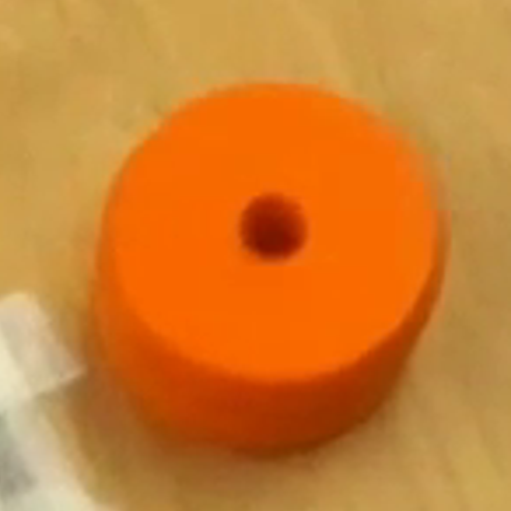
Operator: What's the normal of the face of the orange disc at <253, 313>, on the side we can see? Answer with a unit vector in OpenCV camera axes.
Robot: x=-0.04, y=-0.39, z=-0.92
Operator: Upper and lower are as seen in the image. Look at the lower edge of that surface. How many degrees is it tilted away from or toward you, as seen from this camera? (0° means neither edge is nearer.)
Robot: 22° toward me
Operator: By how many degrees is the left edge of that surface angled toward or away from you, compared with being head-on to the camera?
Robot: 3° away from me
